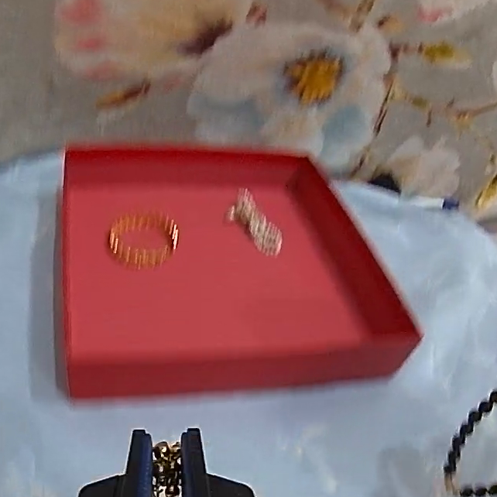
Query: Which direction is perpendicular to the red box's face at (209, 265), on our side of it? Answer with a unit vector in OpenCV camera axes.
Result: x=0.24, y=-0.74, z=-0.63
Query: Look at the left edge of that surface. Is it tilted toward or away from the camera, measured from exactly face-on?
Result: Toward
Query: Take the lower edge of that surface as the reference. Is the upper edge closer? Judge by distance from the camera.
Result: Nope
